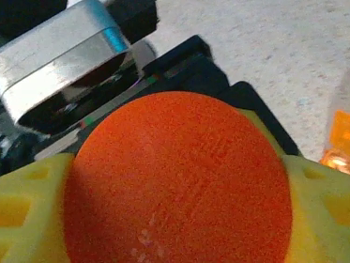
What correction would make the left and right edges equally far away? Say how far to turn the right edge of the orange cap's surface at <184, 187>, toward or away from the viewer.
Turn it 1° toward the viewer

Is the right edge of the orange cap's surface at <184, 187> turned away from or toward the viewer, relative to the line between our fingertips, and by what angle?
0°

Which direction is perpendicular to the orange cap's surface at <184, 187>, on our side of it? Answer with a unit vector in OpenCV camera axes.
[0.00, -0.27, -0.96]

